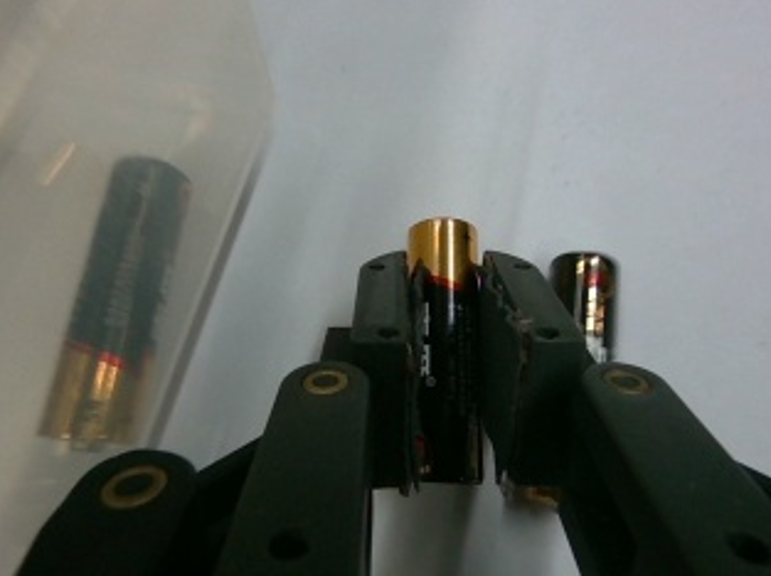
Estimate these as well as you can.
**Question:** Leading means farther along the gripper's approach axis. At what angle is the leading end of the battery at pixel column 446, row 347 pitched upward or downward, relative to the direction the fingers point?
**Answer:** 57 degrees up

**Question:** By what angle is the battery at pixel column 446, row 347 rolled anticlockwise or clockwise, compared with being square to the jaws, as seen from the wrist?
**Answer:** 1 degree anticlockwise

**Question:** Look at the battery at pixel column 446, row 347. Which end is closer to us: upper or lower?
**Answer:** lower

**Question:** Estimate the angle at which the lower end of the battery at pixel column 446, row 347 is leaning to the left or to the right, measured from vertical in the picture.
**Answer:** 3 degrees right

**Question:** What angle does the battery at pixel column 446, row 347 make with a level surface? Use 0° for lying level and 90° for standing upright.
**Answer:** 6 degrees

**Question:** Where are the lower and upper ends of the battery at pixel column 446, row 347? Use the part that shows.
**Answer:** column 452, row 483 and column 440, row 217

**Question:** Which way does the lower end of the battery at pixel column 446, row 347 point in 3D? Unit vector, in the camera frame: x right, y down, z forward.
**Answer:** x=0.02, y=0.97, z=-0.25

